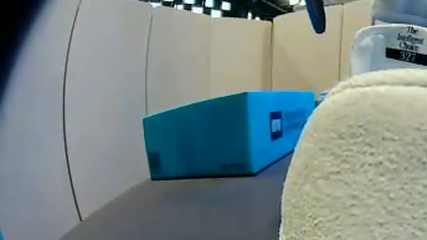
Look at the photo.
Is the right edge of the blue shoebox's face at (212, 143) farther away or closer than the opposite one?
closer
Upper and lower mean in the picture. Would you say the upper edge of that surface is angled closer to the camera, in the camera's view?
yes
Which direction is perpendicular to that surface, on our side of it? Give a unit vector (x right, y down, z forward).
x=-0.61, y=0.15, z=-0.78
